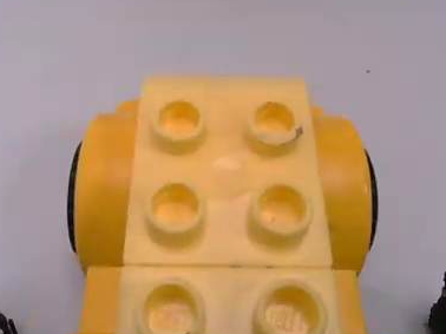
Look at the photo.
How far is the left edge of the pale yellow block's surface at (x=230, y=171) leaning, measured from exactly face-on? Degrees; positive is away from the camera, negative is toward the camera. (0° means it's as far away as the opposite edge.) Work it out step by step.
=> Normal (right, down, forward): [0.05, -0.48, -0.88]
Result: -4
